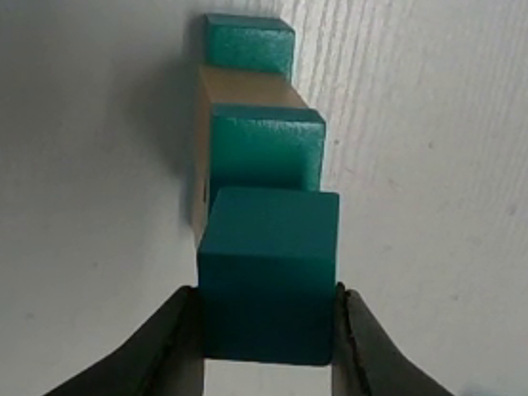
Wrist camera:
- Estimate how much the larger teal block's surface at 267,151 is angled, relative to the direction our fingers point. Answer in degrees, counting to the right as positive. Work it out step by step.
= Normal (right, down, forward): [0.08, 0.35, -0.93]
Fingers: [0.04, -0.76, 0.65]
Result: 8
